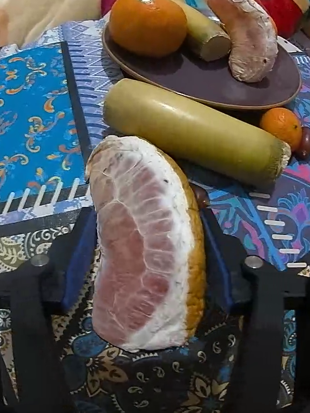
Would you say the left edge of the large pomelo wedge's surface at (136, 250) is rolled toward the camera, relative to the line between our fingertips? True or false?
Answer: false
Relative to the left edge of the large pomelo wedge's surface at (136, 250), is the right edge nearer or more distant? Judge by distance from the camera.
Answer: nearer
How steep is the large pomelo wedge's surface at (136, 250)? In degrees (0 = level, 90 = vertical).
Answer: 32°
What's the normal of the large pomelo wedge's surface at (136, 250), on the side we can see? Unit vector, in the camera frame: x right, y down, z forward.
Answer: (-0.41, -0.25, -0.87)
